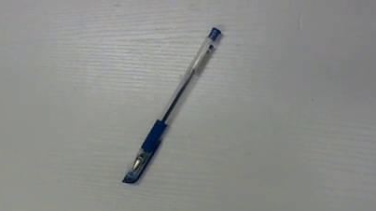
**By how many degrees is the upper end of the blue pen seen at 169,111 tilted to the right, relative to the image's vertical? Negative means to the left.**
30

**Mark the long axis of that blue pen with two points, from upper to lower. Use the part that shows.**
217,28 and 127,184

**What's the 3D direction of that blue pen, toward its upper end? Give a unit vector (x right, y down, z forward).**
[0.51, -0.86, 0.02]

